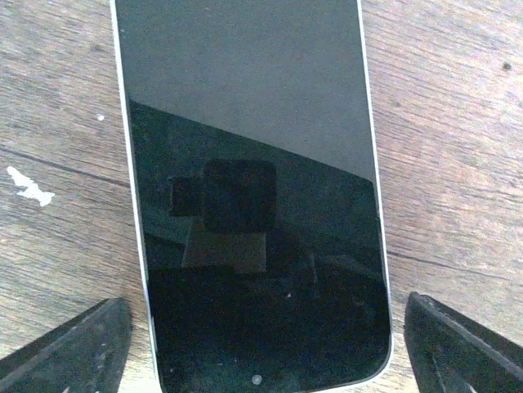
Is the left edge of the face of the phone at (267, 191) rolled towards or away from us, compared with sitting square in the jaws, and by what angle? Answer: 7 deg towards us
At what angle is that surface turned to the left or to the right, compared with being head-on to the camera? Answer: 7 deg to the right
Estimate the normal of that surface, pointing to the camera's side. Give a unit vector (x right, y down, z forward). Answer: (0.10, 0.00, -0.99)
